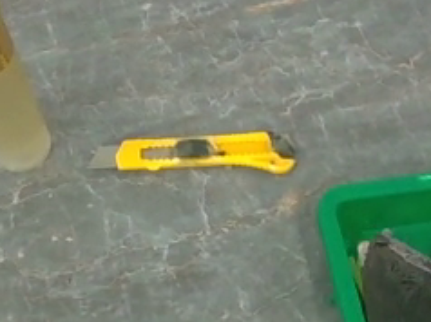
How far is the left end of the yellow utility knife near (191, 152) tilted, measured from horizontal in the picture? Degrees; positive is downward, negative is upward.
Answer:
2
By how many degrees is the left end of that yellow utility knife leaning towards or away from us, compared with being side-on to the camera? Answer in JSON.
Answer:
{"direction": "towards", "degrees": 1}
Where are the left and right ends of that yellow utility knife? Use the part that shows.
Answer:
(89, 156) and (294, 149)
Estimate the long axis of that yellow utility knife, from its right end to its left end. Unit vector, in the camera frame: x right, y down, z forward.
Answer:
(-1.00, 0.04, -0.05)
